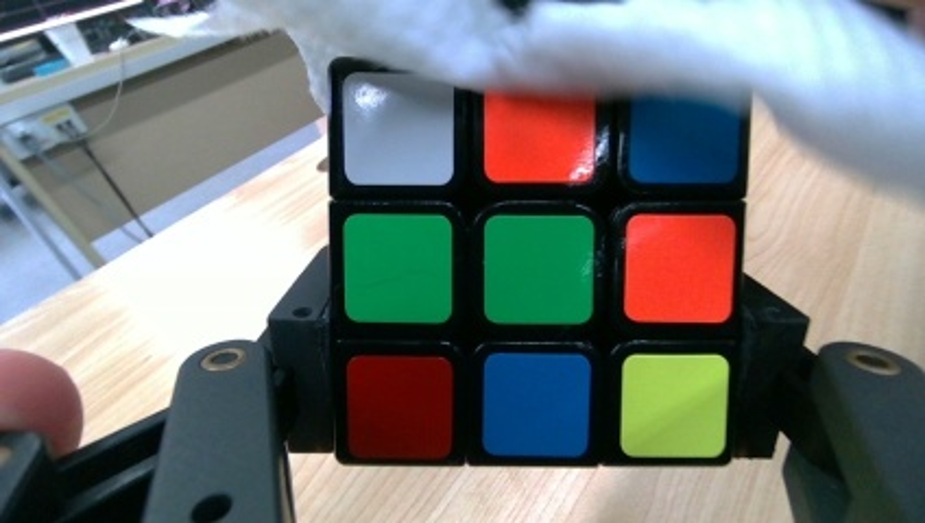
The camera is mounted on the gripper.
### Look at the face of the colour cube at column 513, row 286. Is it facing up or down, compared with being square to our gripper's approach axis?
Up.

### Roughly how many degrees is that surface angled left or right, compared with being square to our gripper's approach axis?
Left by 3 degrees.

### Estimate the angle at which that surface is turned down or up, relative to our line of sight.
Down by 9 degrees.

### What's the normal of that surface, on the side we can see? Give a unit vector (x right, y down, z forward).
(-0.05, 0.10, -0.99)

